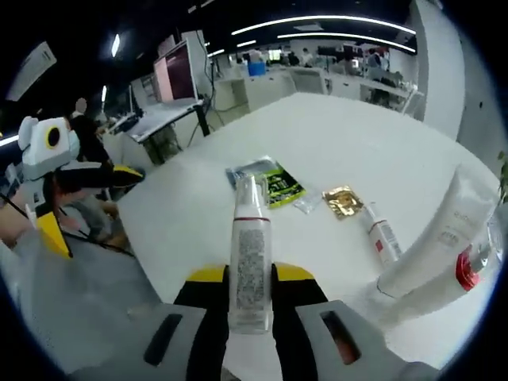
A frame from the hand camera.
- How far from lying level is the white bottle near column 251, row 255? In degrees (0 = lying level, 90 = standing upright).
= 15 degrees.
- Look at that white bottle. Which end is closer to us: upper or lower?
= Lower.
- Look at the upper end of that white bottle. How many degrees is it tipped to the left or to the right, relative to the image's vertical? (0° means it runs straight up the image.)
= Right by 2 degrees.
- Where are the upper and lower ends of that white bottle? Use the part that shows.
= column 253, row 175 and column 248, row 333
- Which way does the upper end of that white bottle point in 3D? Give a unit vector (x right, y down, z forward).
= (0.02, -0.85, 0.53)
